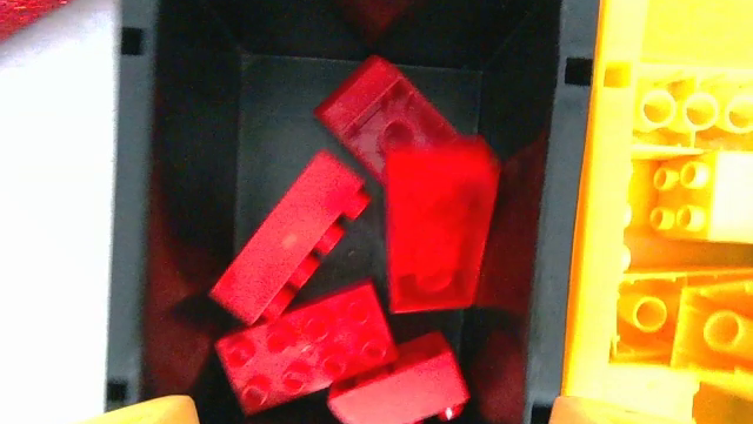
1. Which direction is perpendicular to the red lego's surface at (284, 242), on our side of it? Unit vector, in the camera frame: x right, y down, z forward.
[0.03, 0.01, -1.00]
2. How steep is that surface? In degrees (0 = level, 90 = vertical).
1 degree
